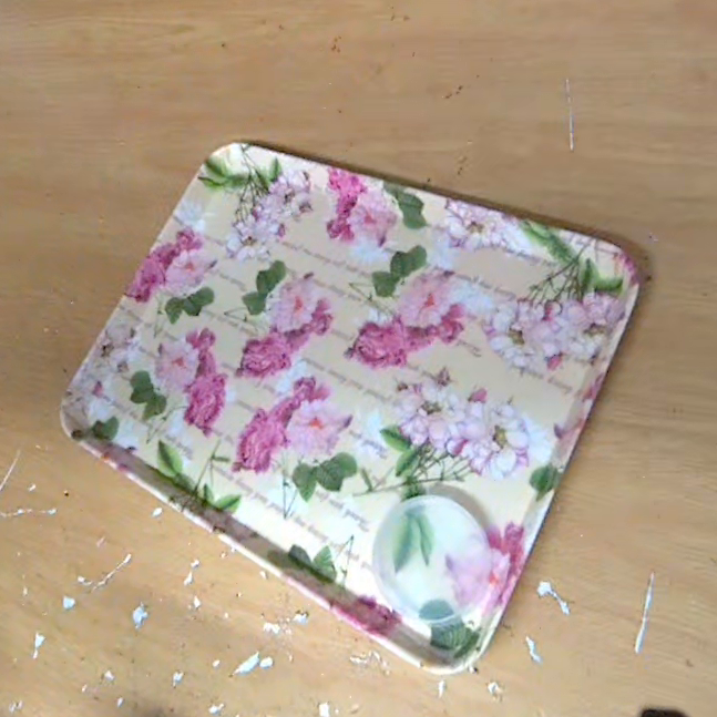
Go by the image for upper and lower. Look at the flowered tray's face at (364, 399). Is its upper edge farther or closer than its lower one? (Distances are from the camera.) farther
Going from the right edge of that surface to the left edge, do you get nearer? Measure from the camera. no
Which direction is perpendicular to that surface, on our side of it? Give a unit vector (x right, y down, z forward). x=-0.32, y=-0.40, z=-0.86
